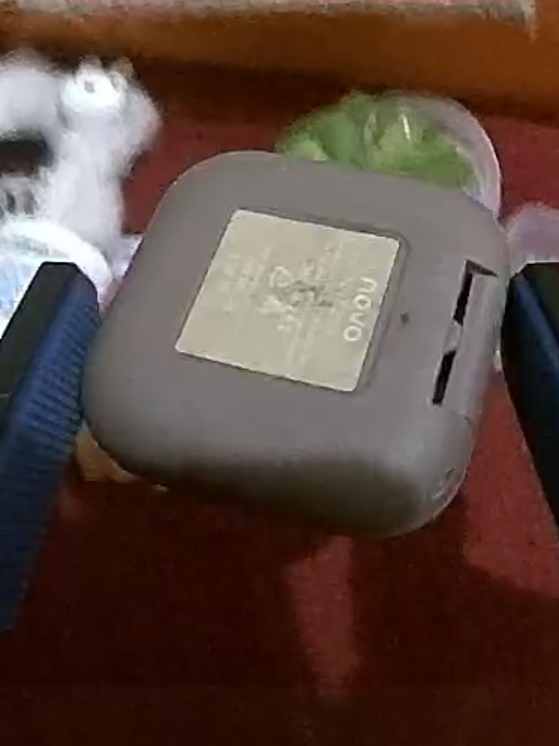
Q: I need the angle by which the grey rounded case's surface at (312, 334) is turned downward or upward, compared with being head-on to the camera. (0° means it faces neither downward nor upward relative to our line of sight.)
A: 29° up
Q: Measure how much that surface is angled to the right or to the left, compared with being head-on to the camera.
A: 6° left
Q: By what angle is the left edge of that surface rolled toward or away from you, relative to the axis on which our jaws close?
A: 7° away
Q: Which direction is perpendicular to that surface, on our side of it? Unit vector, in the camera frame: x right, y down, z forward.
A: x=-0.13, y=-0.44, z=-0.89
